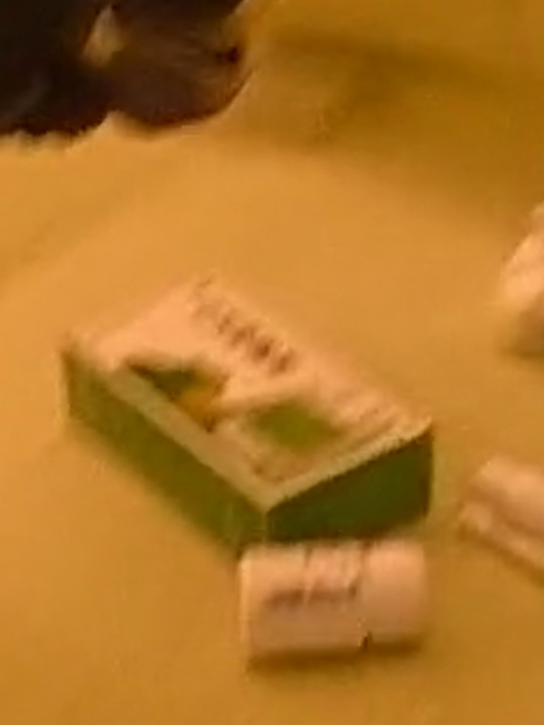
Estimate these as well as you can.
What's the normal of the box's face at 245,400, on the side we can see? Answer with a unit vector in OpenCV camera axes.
x=-0.01, y=-0.86, z=-0.52
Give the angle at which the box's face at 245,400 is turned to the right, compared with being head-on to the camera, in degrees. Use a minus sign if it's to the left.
-3
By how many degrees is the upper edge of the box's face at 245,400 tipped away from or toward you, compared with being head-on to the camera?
58 deg away.
